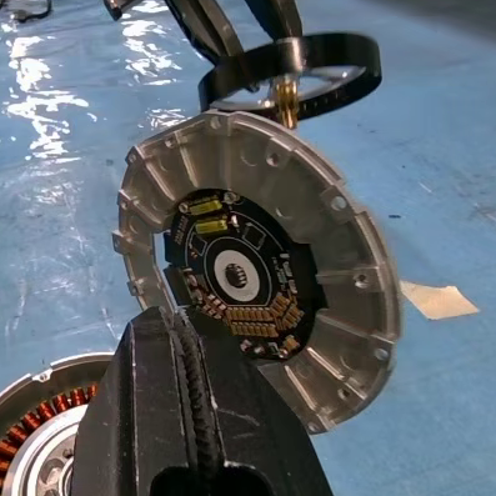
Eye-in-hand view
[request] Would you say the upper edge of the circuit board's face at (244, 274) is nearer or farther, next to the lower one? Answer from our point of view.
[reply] nearer
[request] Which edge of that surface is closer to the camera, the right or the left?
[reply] right
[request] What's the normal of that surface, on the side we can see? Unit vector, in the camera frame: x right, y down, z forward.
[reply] x=-0.62, y=0.36, z=-0.70
